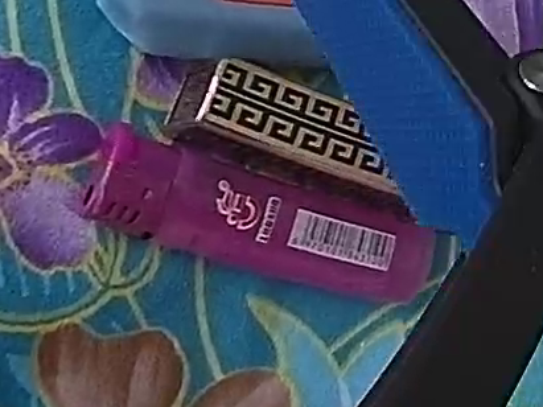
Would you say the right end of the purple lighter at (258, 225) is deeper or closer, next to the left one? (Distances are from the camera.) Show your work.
Ends: right (431, 266); left (88, 168)
Axis, left to right (right, down, forward): [0.84, 0.31, 0.44]
Result: deeper
